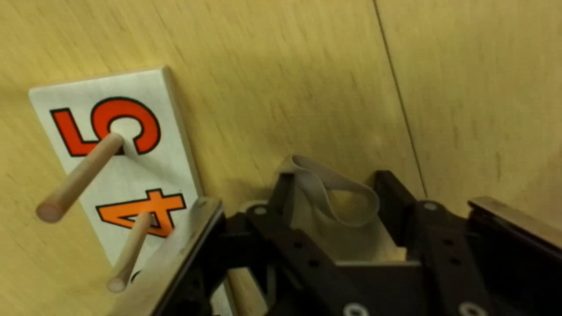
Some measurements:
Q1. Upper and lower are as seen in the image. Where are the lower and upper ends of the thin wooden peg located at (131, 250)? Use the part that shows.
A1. (114, 292) and (146, 211)

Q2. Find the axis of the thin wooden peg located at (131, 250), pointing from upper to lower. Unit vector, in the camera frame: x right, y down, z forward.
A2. (0.15, 0.42, -0.90)

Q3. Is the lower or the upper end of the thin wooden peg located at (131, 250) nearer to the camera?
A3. Lower.

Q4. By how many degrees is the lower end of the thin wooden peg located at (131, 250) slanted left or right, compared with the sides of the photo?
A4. 22 deg left.

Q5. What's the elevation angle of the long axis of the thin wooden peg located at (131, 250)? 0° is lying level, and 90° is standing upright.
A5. 85 deg.

